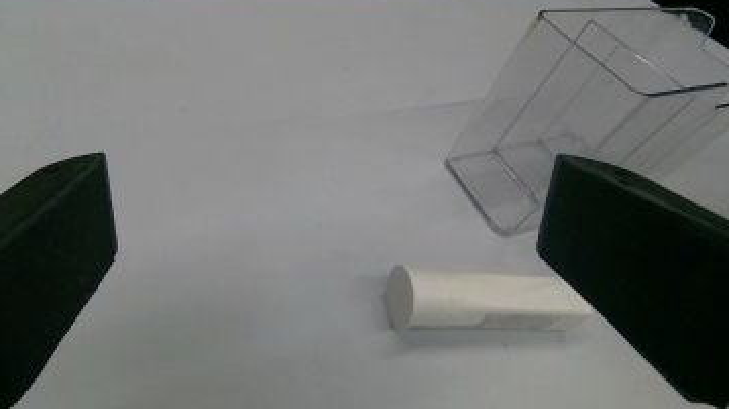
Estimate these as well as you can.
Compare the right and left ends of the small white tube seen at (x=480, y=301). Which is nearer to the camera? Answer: the left end
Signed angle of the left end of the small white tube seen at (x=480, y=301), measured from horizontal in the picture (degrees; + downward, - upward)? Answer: -2
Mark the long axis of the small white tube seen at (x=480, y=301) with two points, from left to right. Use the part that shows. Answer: (x=385, y=297) and (x=590, y=306)
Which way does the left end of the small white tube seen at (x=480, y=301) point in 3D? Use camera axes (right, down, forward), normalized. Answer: x=-0.90, y=-0.09, z=-0.42
